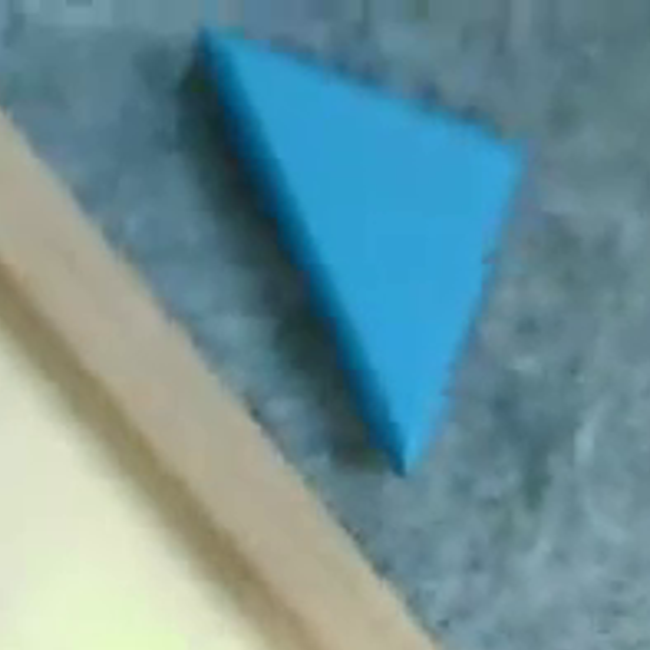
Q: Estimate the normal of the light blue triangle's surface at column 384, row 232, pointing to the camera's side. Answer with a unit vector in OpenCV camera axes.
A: [0.18, -0.11, -0.98]
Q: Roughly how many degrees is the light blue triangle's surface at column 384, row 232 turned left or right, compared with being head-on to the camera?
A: 13° right
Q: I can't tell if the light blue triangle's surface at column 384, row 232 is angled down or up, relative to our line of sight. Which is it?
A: Up
